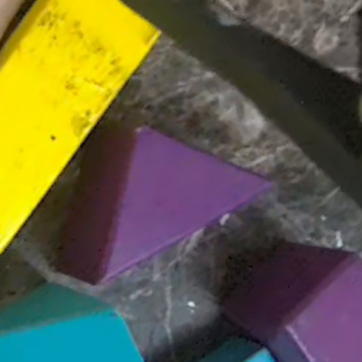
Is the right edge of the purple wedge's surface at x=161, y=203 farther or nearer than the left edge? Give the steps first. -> Normal (right, down, forward): [0.48, 0.03, -0.88]
Result: farther
